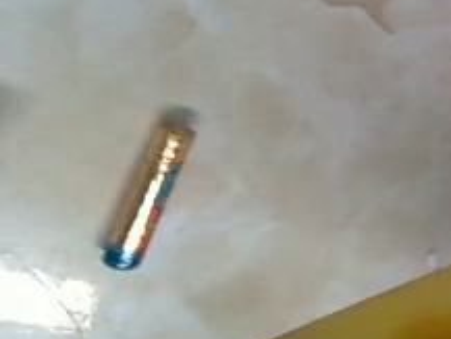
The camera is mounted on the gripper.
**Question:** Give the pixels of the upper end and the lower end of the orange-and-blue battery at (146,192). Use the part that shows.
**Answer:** (177,120) and (114,268)

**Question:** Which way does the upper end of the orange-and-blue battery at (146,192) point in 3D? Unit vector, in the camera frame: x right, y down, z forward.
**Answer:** [0.31, -0.90, -0.30]

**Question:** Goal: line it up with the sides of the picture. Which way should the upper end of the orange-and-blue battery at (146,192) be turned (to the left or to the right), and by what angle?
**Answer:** Turn it to the left by 23 deg.

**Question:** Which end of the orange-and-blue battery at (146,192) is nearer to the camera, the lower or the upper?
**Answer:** The upper end.

